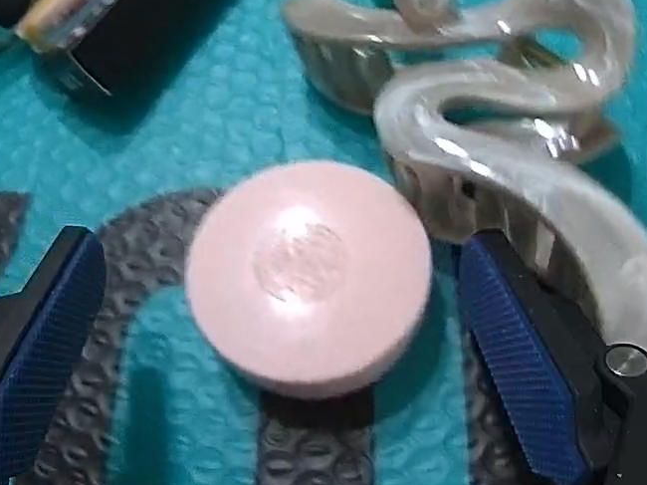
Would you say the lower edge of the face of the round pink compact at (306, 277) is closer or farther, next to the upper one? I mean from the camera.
closer
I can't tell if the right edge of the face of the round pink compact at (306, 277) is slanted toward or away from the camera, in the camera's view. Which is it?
toward
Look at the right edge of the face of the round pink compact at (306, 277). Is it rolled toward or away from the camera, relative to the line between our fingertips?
toward
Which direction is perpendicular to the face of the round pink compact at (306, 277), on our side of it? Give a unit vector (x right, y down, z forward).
x=-0.11, y=-0.42, z=-0.90
